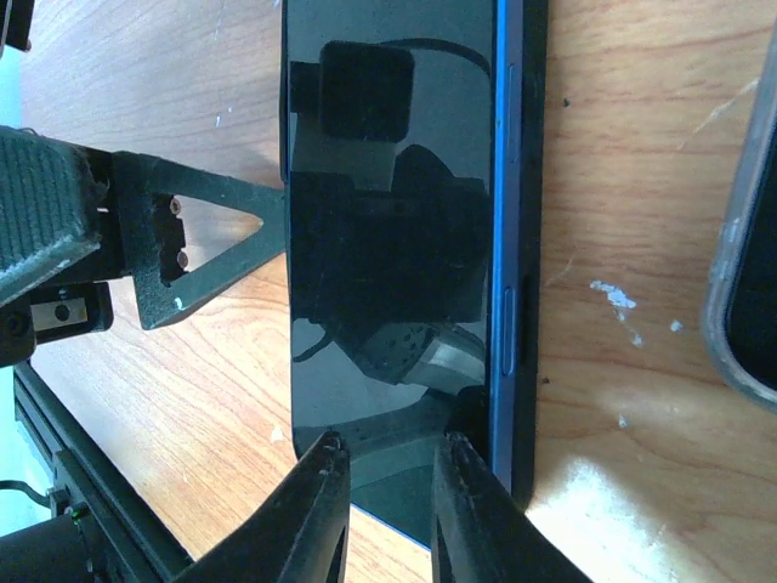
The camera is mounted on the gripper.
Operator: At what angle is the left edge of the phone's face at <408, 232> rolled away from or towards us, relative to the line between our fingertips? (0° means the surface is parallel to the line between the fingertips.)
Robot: away by 40 degrees
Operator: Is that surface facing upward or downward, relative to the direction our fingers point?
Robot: up
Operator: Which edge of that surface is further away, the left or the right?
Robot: left
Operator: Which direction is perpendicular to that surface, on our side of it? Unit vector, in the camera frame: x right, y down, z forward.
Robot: [-0.66, 0.08, -0.75]
